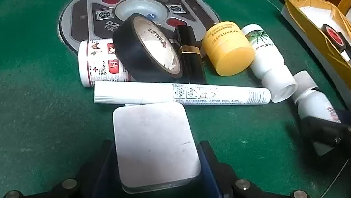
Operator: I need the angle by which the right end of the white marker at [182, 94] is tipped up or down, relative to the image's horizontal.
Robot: Down by 1 degree
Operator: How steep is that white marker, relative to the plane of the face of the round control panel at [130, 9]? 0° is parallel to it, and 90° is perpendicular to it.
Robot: 10 degrees
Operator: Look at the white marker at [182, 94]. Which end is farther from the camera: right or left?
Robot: Right
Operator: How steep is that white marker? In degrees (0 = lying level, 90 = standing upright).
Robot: 9 degrees
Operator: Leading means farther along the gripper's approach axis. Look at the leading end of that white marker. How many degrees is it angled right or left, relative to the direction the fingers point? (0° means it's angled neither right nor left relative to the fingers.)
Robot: Right by 73 degrees
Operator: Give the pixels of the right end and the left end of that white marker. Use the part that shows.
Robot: [271, 96] and [93, 92]
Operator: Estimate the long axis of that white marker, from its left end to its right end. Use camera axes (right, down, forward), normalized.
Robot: [0.91, 0.01, 0.41]
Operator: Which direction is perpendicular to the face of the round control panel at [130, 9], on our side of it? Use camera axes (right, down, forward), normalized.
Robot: [0.19, -0.56, -0.81]
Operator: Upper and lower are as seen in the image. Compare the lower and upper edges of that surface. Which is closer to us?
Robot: Lower
